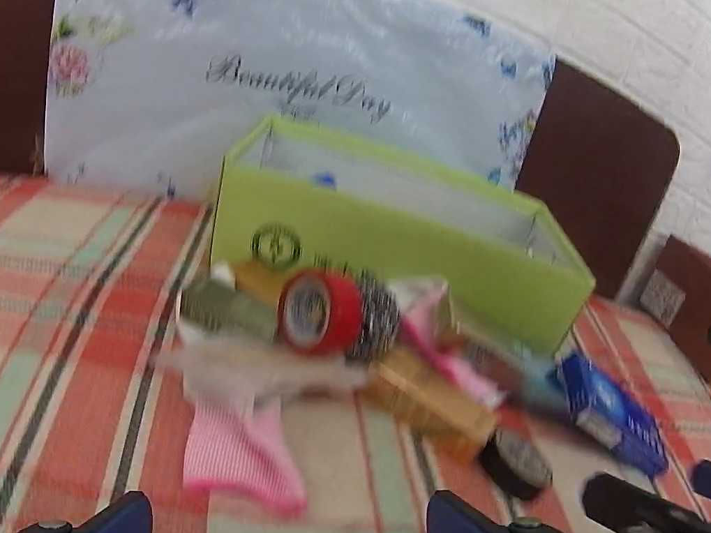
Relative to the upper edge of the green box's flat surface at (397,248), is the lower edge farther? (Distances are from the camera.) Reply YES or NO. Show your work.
Normal (right, down, forward): [-0.05, 0.46, -0.88]
Result: YES
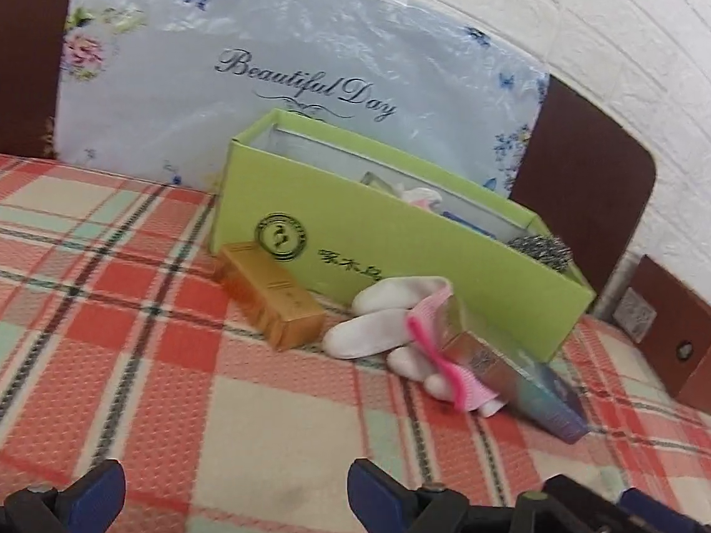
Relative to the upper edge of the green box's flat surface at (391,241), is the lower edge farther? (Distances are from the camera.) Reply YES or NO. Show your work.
Normal (right, down, forward): [-0.05, 0.44, -0.90]
Result: YES
